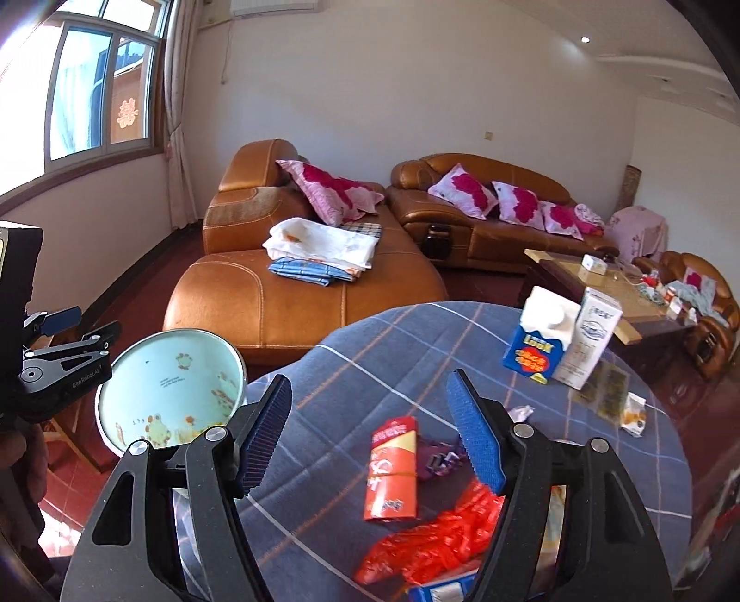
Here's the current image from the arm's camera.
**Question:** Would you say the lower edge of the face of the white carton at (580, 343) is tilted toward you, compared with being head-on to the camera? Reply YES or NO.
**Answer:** NO

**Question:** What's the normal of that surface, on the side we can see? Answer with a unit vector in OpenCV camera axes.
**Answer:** x=-0.63, y=0.33, z=-0.70

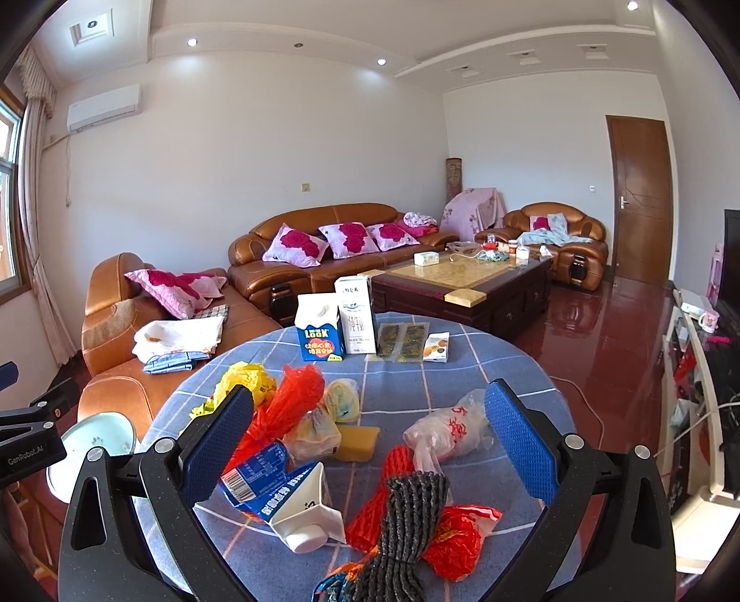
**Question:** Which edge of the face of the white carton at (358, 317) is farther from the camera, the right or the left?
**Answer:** Left.

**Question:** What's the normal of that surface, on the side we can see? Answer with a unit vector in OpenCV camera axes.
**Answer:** x=-0.14, y=0.31, z=-0.94

